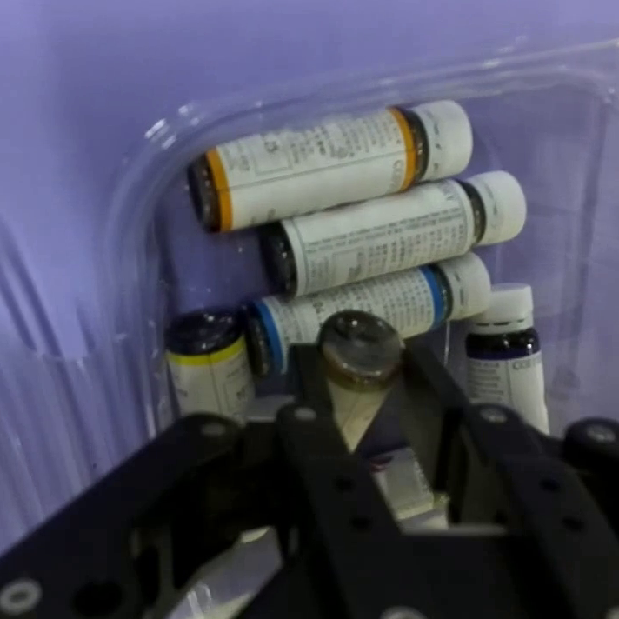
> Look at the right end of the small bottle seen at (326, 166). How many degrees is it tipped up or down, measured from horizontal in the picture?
up by 13°
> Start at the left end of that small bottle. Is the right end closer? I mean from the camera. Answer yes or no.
no
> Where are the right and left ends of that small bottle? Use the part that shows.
(472, 132) and (191, 198)
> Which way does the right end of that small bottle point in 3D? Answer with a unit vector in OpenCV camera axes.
(0.93, -0.25, 0.26)
